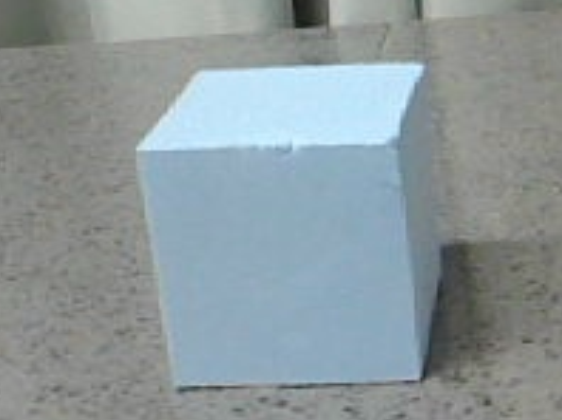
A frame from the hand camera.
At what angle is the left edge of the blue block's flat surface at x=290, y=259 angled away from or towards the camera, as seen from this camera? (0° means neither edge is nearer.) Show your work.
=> Normal (right, down, forward): [-0.18, 0.40, -0.90]
Result: Away from the camera by 11 degrees.
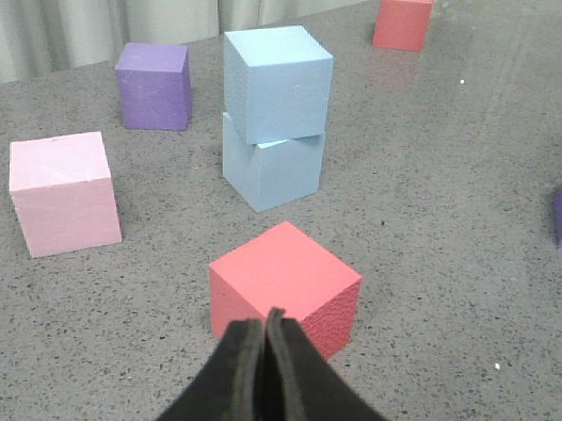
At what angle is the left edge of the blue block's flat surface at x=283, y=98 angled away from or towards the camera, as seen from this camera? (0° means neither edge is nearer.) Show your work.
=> Normal (right, down, forward): [0.37, 0.60, -0.71]
Result: Towards the camera by 25 degrees.
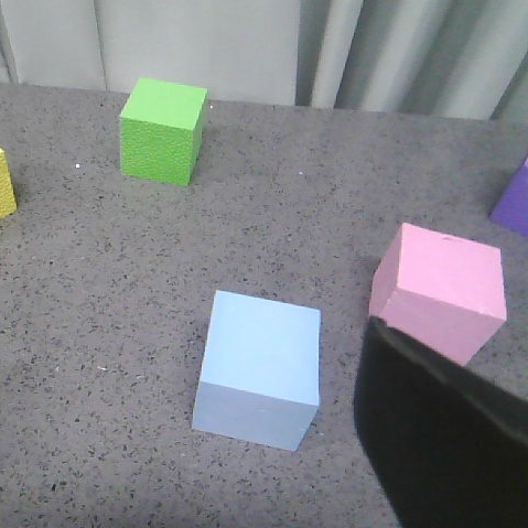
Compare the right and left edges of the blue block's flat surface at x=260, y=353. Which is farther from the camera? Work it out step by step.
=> Normal (right, down, forward): [0.17, -0.64, -0.75]
Result: The right edge.
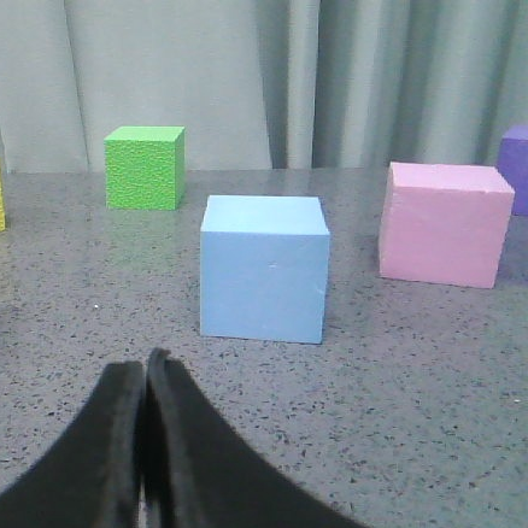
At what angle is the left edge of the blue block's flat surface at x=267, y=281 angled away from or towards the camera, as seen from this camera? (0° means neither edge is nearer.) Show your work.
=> Normal (right, down, forward): [-0.01, 0.39, -0.92]
Result: 0 degrees.
